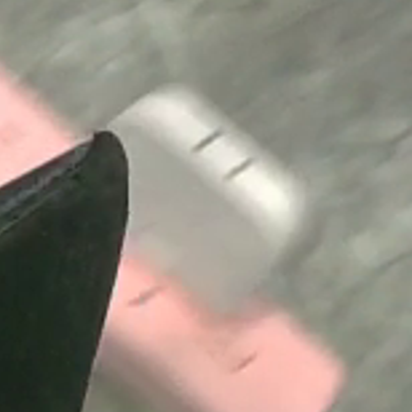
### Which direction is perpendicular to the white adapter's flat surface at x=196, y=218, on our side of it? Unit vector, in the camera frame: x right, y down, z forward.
(-0.56, 0.54, -0.63)

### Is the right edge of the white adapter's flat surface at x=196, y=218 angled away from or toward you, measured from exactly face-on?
toward

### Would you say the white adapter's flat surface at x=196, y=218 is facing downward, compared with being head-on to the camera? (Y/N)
Y

